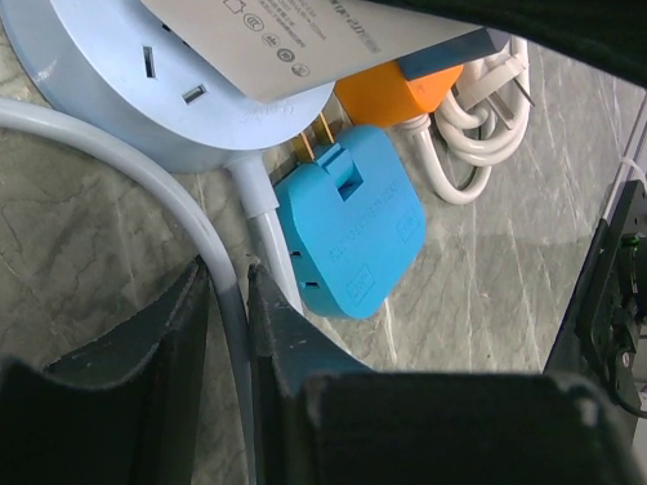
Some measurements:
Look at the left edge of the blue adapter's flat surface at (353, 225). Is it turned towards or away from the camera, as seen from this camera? Towards the camera
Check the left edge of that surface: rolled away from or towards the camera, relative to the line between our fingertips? Towards the camera
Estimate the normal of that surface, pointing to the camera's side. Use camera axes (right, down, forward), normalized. [0.70, -0.08, -0.71]
